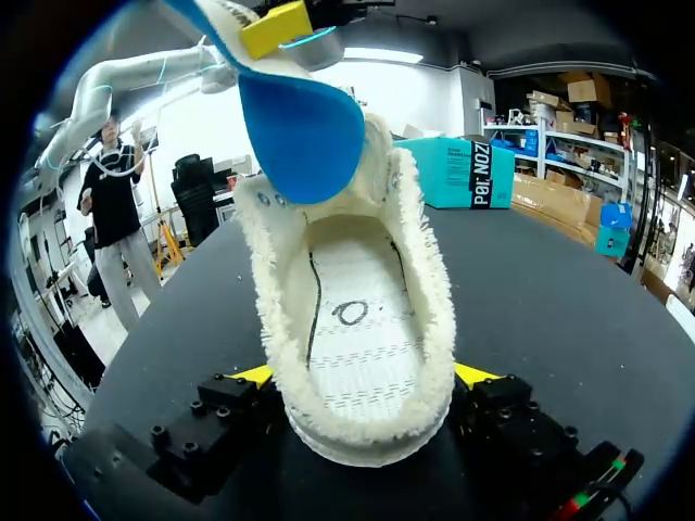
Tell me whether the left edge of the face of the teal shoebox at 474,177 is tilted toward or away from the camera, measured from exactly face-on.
Toward
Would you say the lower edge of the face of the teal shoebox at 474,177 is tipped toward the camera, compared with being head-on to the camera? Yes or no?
No
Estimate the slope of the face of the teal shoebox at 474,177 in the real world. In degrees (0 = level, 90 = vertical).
88°
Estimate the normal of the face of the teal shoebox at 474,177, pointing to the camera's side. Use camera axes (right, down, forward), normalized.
(0.17, 0.44, -0.88)
